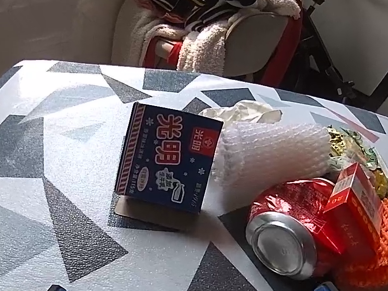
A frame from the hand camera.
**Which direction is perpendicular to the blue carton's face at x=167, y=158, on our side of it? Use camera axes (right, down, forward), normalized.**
[-0.06, -0.08, -1.00]

